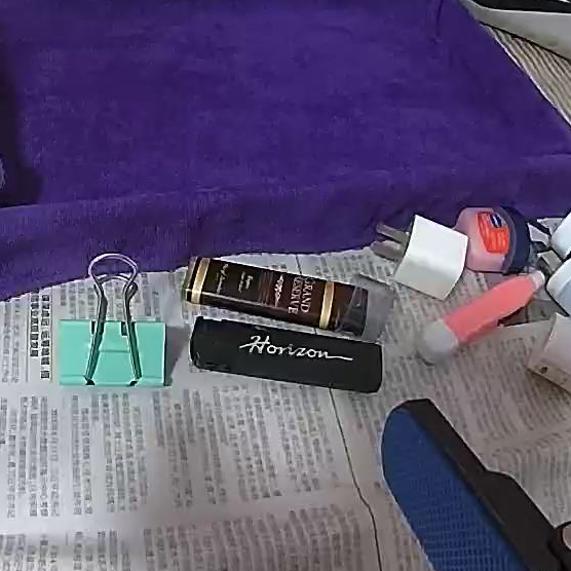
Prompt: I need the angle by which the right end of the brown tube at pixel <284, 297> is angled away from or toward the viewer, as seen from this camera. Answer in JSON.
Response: {"direction": "away", "degrees": 1}

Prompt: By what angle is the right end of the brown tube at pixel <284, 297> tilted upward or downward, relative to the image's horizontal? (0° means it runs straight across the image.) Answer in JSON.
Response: {"direction": "down", "degrees": 11}

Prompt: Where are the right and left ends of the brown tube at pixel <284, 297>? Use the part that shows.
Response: <381, 317> and <185, 277>

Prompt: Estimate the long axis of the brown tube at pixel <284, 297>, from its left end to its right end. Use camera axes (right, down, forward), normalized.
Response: (0.98, 0.20, 0.02)

